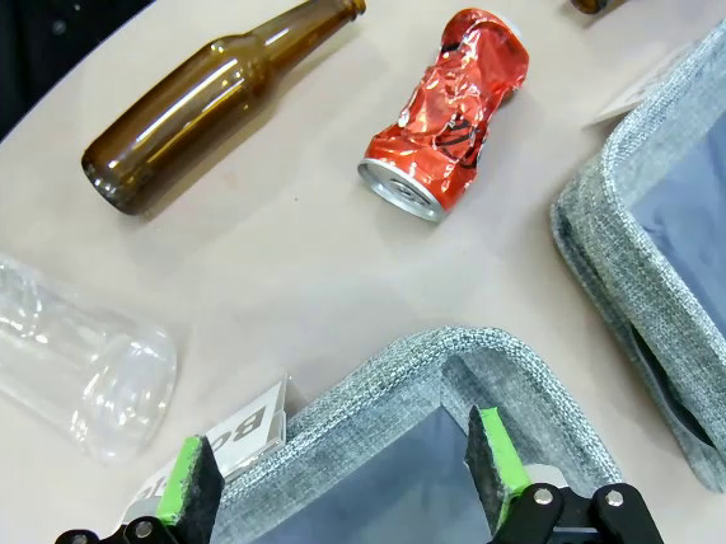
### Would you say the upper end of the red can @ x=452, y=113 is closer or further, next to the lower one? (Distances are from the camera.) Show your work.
Ends: upper x=501, y=18; lower x=401, y=209
Axis, lower to upper (right, down, forward): (0.47, -0.86, 0.20)
Result: further

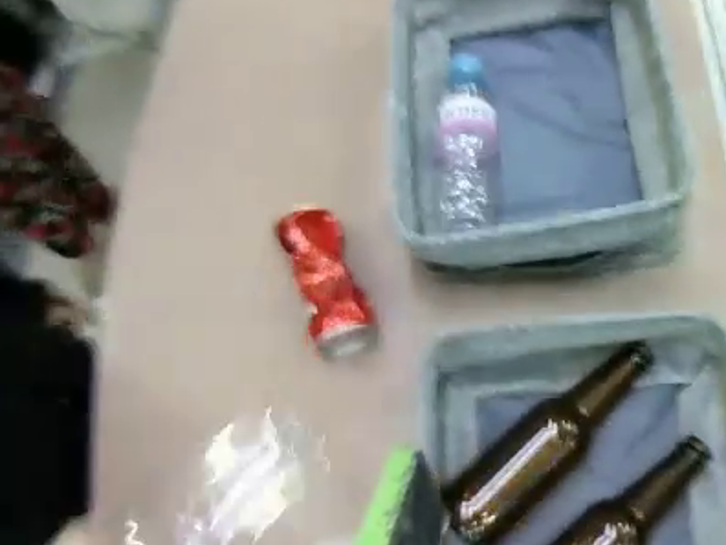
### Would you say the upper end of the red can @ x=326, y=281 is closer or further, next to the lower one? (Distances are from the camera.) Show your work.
Ends: upper x=303, y=208; lower x=351, y=354
Axis, lower to upper (right, down, forward): (-0.30, -0.81, 0.50)
Result: further

